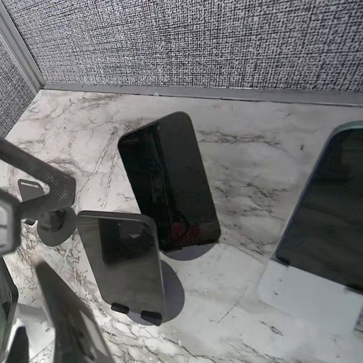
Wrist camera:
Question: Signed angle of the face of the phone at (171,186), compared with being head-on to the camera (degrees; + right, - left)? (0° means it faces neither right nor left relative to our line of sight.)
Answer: 8

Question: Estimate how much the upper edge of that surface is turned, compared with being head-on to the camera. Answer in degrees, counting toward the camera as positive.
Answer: 22

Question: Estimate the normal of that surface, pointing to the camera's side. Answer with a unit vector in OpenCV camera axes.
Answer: [0.15, 0.35, -0.92]

